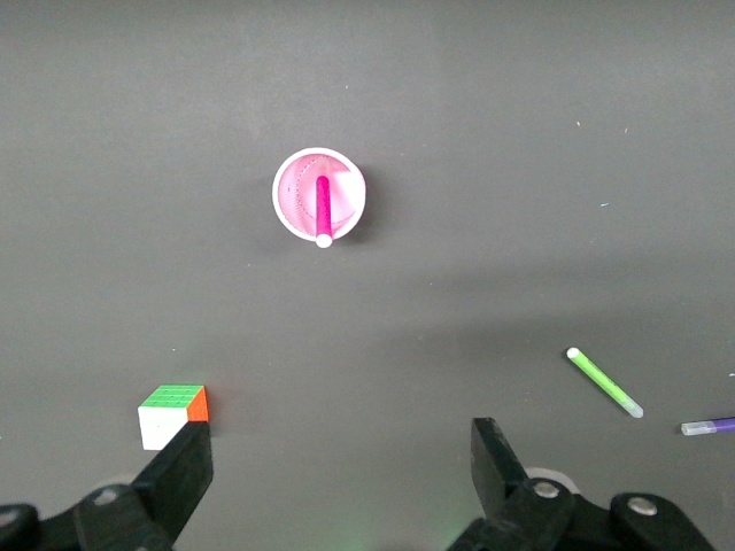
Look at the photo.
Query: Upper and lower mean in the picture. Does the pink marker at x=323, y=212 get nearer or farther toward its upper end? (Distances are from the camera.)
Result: farther
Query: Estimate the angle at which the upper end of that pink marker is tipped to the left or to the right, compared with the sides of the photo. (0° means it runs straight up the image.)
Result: 3 degrees left
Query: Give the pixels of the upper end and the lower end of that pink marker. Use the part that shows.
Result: x=322, y=176 and x=325, y=247
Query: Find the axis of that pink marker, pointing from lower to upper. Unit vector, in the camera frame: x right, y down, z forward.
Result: [-0.09, -0.74, 0.67]
